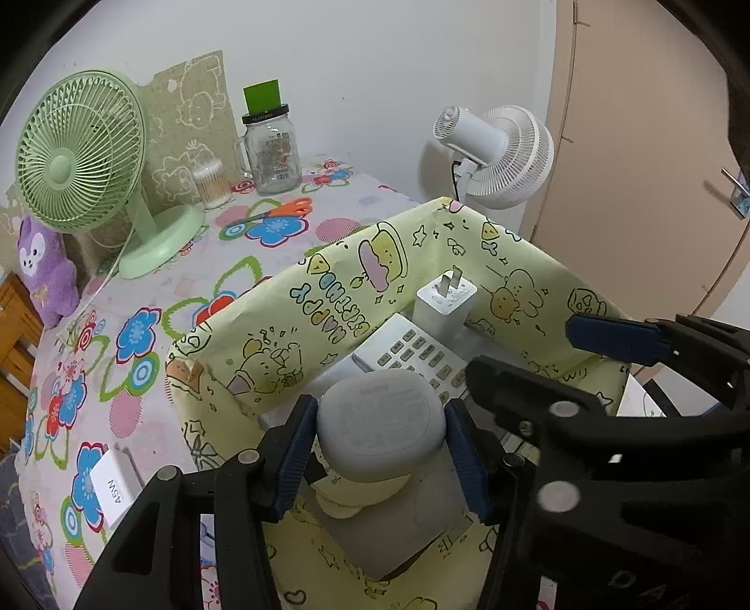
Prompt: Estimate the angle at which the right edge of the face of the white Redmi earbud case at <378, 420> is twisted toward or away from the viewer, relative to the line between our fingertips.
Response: toward the viewer by 1°

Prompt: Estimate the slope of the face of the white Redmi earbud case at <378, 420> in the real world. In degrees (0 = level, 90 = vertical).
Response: 3°

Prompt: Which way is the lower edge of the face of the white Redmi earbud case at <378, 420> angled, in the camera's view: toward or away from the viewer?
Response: toward the viewer

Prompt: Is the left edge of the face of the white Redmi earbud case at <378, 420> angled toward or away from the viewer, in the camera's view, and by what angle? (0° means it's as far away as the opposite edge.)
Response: 0°

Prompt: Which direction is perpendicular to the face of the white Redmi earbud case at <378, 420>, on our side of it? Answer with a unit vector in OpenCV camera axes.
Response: (0.00, -0.66, -0.75)

